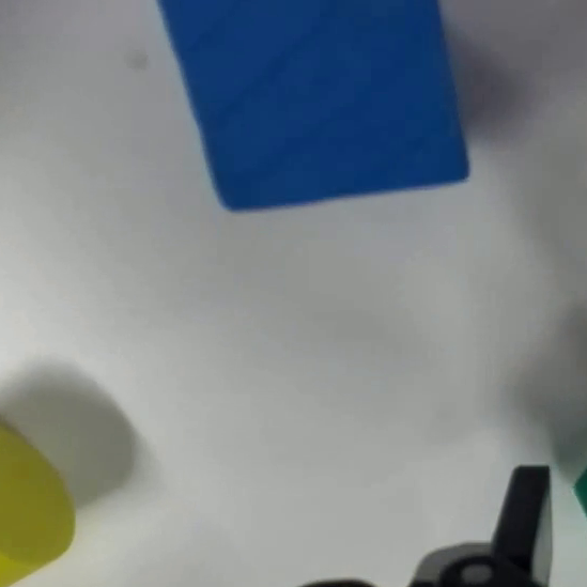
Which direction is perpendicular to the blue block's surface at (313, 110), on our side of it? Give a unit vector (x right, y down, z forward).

(-0.12, 0.24, -0.96)

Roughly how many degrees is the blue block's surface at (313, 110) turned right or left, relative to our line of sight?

left by 5°

